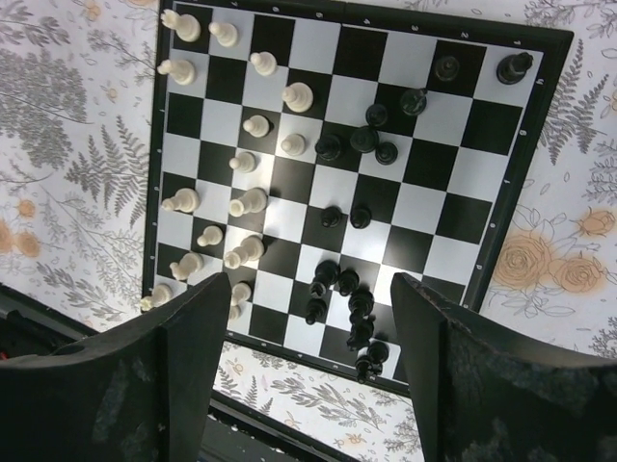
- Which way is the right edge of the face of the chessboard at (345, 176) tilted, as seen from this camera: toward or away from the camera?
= toward the camera
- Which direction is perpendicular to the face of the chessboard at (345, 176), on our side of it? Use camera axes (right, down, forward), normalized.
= (-0.25, 0.23, -0.94)
